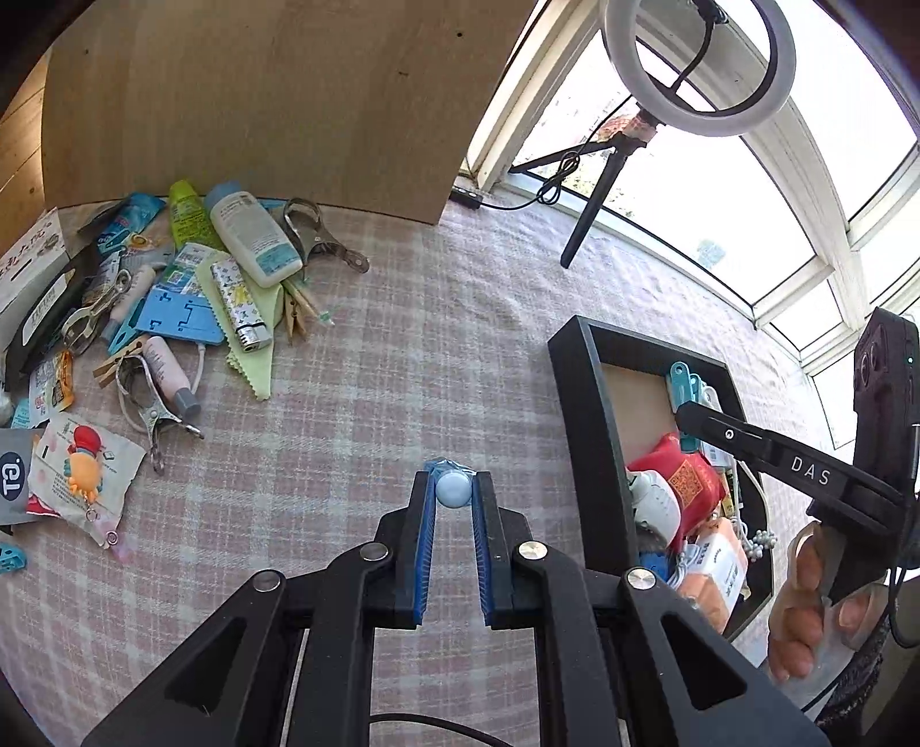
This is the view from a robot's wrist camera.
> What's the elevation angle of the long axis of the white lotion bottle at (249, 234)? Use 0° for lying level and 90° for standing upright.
2°.
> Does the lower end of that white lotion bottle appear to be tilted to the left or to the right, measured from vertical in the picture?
To the right.
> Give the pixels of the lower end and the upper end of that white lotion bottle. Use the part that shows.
(285, 282) and (215, 186)
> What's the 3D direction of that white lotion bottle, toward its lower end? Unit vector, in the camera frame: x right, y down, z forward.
[0.67, 0.74, -0.07]
